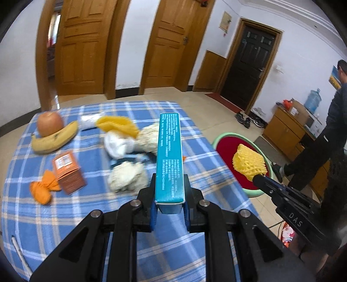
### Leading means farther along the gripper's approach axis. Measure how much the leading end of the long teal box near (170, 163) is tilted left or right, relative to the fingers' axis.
Left by 2 deg

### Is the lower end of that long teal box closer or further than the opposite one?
Closer

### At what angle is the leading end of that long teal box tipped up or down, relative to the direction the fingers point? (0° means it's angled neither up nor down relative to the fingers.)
Up by 35 deg

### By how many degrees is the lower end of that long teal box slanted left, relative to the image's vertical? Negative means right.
-2

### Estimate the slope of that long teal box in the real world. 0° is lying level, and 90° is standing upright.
7 deg

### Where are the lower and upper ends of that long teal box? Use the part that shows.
(171, 213) and (168, 112)

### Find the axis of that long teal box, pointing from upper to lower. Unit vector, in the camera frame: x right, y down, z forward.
(0.04, 0.76, -0.65)

